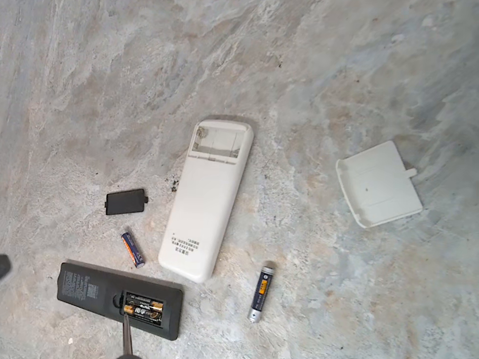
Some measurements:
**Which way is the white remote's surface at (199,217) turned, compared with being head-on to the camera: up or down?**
up

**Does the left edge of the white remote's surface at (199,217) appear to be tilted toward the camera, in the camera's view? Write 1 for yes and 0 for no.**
0

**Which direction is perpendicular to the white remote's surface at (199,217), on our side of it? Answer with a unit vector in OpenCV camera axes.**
(-0.33, -0.22, -0.92)

